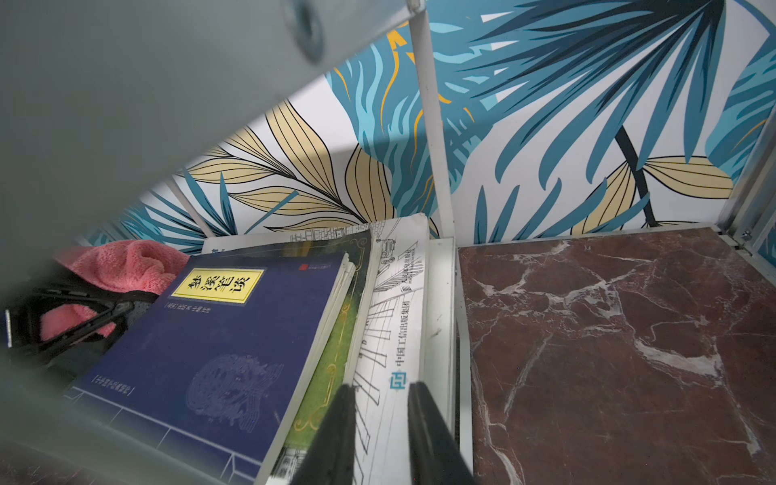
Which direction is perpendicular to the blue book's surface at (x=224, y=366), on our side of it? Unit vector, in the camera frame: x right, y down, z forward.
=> x=-0.27, y=-0.72, z=-0.63
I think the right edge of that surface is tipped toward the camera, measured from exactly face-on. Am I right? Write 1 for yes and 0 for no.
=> 1
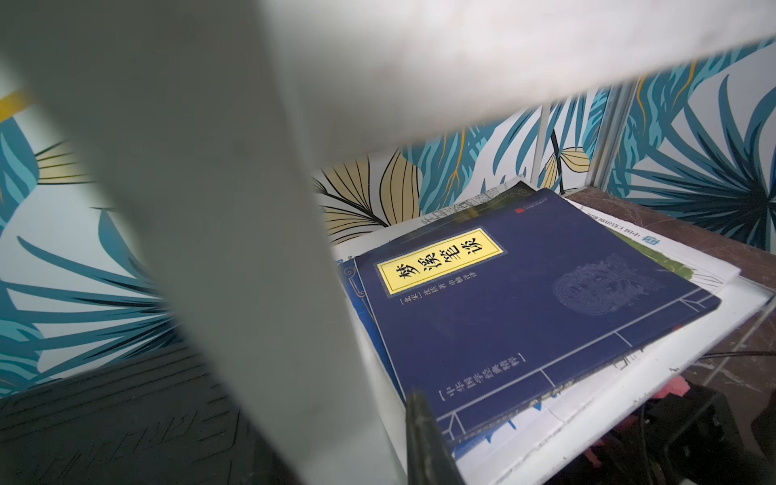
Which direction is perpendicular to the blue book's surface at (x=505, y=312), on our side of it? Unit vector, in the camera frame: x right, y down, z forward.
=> x=-0.11, y=-0.77, z=-0.63
